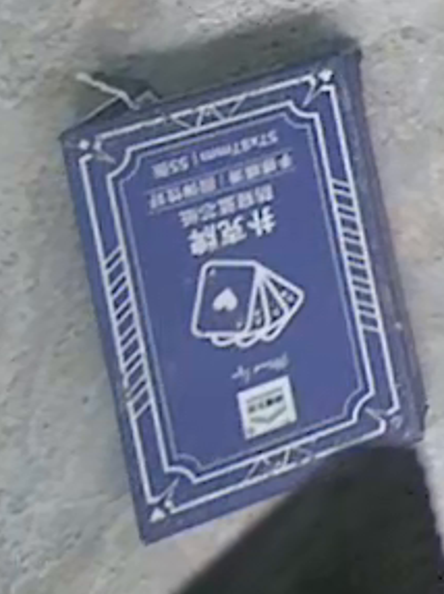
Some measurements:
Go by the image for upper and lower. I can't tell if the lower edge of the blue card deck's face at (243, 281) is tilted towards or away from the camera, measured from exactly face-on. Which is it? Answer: Away
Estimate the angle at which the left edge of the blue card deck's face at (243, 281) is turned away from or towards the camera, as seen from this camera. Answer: 8° away
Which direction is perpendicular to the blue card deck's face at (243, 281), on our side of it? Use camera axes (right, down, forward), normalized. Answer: x=-0.15, y=0.20, z=-0.97
